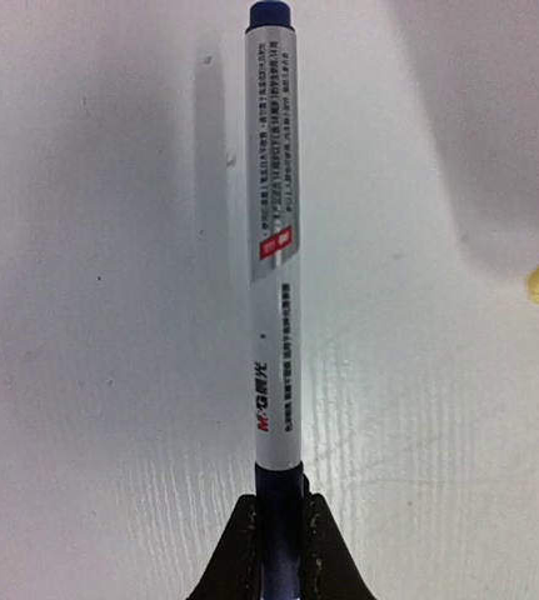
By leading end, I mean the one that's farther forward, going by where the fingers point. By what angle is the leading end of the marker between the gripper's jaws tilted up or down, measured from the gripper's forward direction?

Up by 70°.

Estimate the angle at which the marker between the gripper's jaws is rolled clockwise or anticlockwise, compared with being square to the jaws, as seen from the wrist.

Anticlockwise by 1°.

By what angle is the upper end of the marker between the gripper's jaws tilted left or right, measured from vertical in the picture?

Left by 2°.

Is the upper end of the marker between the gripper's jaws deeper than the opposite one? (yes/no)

No.

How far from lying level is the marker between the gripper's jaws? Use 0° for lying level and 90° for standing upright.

5°.

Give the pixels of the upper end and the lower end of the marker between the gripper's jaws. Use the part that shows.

column 269, row 1 and column 285, row 599

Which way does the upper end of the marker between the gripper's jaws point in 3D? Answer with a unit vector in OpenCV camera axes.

(-0.03, -0.99, -0.11)

